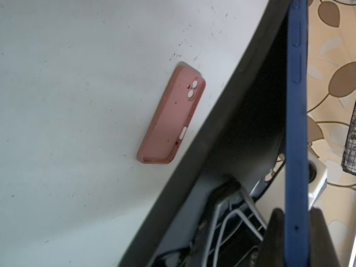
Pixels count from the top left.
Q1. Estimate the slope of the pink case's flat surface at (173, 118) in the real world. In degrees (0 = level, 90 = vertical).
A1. 1°

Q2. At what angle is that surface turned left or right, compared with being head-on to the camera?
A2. 50° right

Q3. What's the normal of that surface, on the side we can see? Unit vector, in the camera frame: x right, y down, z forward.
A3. x=0.75, y=0.31, z=-0.58

